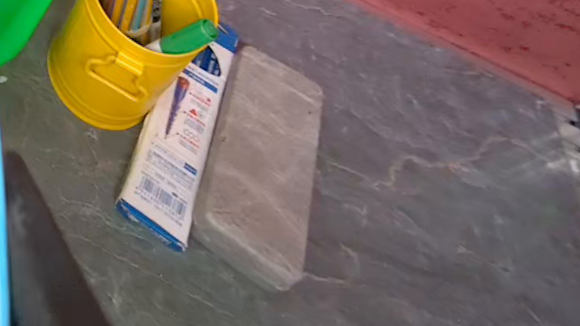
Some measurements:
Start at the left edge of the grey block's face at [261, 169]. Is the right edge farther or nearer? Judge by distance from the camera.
Farther

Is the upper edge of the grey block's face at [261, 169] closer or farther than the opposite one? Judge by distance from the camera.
Farther

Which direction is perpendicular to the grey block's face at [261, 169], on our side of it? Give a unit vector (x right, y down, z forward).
x=0.53, y=-0.41, z=-0.74

